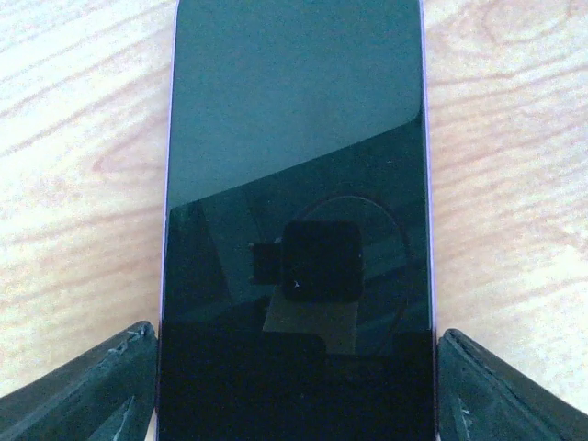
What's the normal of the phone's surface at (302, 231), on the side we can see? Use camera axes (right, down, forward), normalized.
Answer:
[-0.03, -0.12, -0.99]
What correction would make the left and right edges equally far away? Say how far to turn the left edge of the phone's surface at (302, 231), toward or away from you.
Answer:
0 deg
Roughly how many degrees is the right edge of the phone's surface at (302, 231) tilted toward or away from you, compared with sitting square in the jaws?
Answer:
0 deg
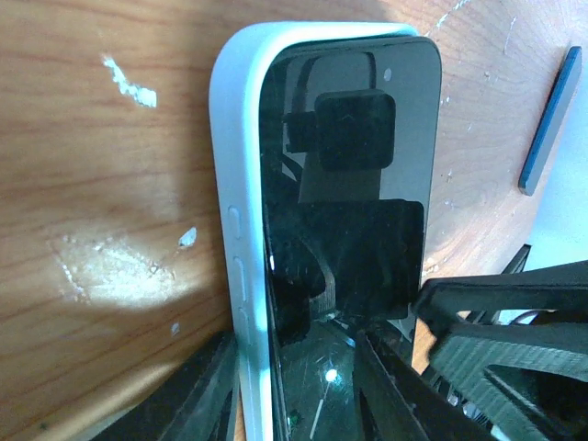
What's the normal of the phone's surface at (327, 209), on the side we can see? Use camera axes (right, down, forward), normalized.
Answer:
[0.66, 0.28, -0.69]
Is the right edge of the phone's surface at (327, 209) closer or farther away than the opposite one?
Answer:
farther away
